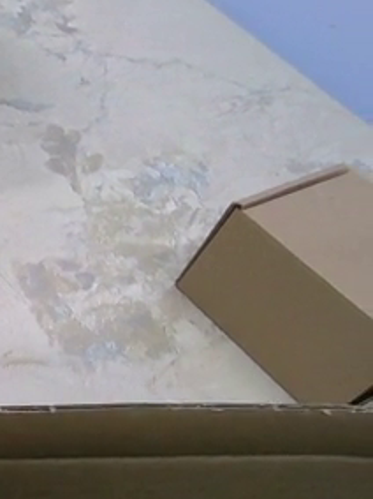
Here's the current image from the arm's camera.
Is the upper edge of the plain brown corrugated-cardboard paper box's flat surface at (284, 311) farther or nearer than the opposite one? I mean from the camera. nearer
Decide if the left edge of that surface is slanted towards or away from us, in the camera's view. away from us
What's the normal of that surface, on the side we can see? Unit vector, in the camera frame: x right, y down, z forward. x=-0.58, y=0.22, z=-0.79
